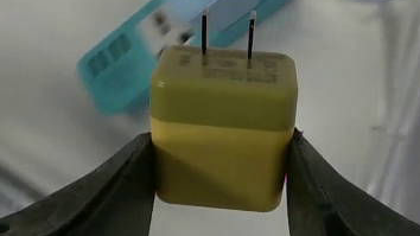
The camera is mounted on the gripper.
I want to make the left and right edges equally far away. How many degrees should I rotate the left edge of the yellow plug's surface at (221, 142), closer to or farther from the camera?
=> turn it 6° closer to the camera
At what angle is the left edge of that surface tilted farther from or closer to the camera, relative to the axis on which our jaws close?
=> 2° farther
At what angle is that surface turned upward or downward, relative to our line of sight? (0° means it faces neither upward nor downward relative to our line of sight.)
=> 31° down
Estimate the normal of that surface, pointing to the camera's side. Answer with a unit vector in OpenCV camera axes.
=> (-0.10, 0.47, -0.88)
